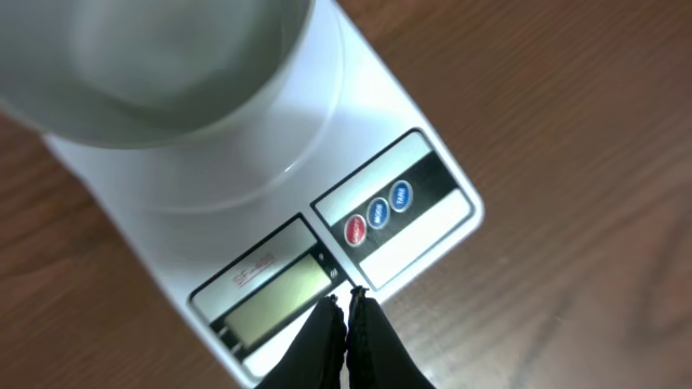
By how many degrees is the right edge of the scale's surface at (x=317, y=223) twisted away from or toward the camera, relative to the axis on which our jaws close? Away by 7 degrees.
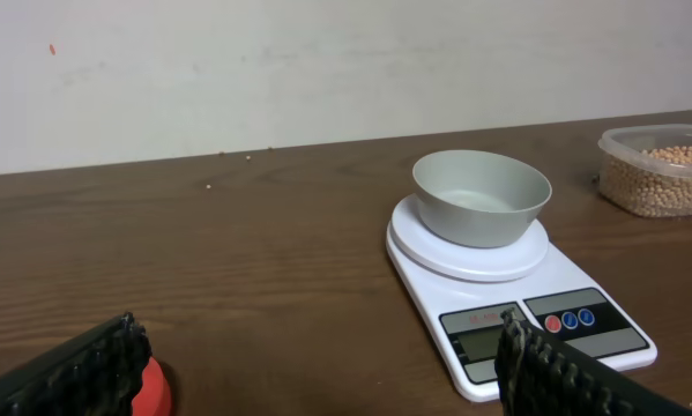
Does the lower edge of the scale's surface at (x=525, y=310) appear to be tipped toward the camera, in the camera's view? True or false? True.
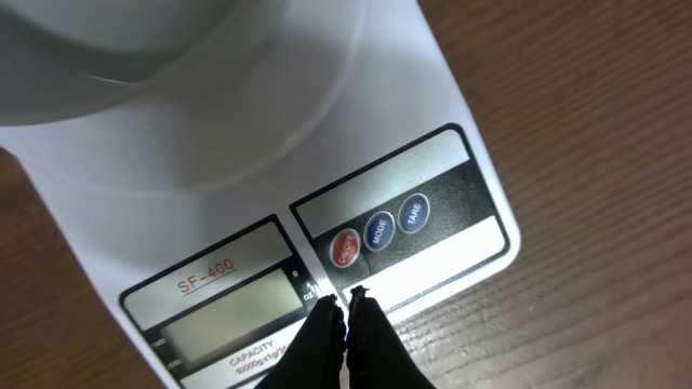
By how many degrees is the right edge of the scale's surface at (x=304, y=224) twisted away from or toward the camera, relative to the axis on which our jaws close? Away by 4 degrees.
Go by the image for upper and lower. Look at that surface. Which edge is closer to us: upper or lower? Upper.
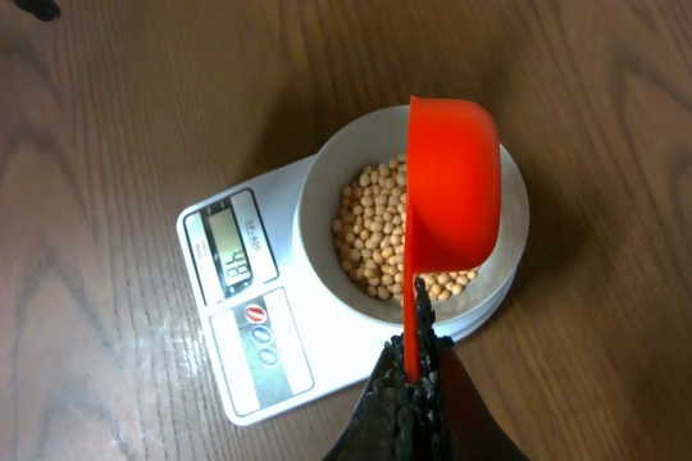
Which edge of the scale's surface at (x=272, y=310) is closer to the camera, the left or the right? Right.
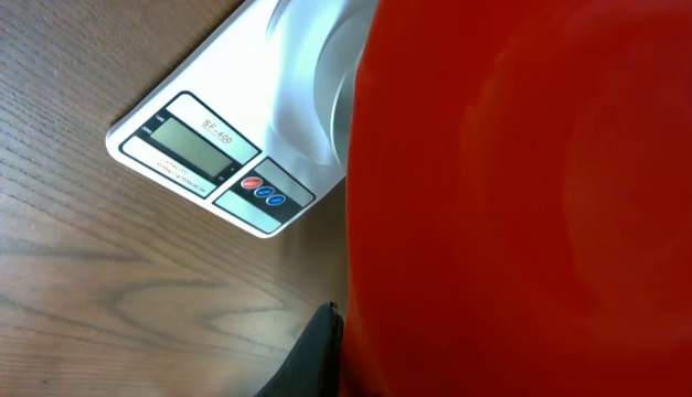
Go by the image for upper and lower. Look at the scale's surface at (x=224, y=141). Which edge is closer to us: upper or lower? Upper.
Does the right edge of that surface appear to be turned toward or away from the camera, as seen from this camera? Away.
